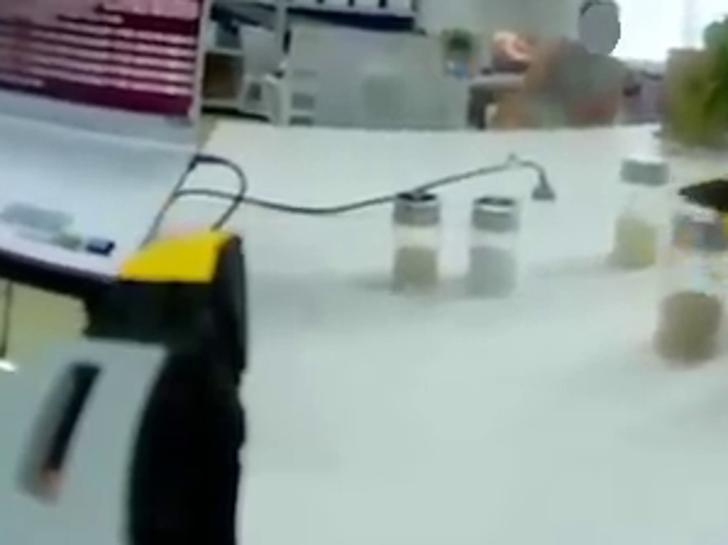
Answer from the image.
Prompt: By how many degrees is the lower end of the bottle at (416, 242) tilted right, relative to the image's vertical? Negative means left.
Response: -1

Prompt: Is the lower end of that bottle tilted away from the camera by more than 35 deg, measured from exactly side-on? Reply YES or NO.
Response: NO

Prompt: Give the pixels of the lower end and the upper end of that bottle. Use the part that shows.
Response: (416, 291) and (417, 193)

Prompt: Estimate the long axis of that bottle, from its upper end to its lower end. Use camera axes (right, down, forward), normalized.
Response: x=0.00, y=0.89, z=0.45

